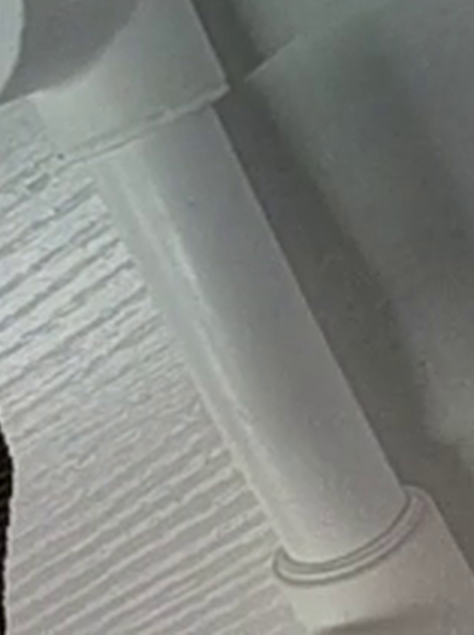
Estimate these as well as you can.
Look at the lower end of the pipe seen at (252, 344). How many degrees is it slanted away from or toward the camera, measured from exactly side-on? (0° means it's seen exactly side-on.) 14 deg away.
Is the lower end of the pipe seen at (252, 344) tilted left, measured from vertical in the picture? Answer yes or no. No.
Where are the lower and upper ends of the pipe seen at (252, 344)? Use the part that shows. (363, 549) and (149, 135)
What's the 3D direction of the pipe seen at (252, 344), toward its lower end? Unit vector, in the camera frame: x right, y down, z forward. x=0.43, y=0.88, z=0.20
